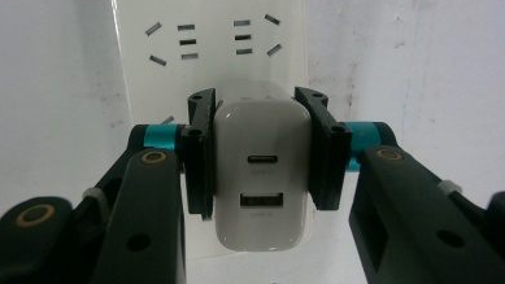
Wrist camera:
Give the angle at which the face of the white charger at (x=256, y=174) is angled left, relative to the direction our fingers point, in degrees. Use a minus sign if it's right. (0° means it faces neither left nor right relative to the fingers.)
2
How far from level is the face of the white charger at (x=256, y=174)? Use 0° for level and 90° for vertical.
11 degrees
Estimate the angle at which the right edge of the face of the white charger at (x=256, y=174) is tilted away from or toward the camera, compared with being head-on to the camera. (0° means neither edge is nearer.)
Away from the camera by 3 degrees
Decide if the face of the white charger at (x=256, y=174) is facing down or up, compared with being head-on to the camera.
Down
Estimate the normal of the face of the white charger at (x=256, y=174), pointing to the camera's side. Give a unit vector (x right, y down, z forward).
(0.03, 0.33, -0.94)
